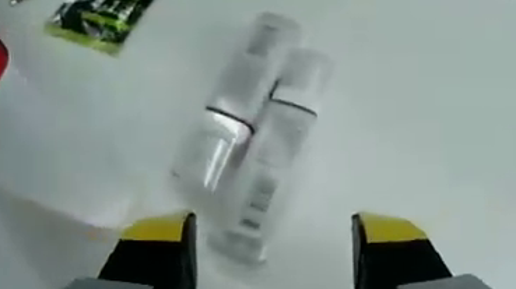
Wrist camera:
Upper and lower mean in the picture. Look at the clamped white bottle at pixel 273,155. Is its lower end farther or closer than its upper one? Closer.
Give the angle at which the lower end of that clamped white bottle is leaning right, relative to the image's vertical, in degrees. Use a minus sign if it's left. -20
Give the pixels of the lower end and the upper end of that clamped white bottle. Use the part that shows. 235,259 and 310,49
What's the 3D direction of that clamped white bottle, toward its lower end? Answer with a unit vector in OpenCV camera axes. (-0.34, 0.89, -0.32)
